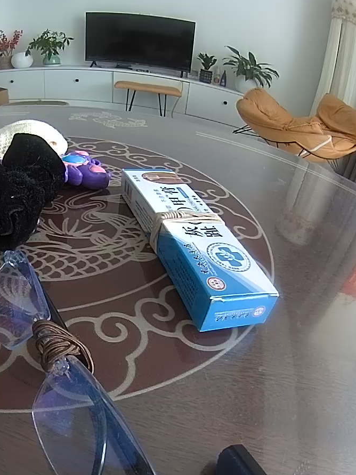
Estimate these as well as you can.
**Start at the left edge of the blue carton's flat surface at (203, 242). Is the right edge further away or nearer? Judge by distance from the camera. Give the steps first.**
Normal (right, down, forward): [0.21, -0.83, -0.51]
Result: Further away

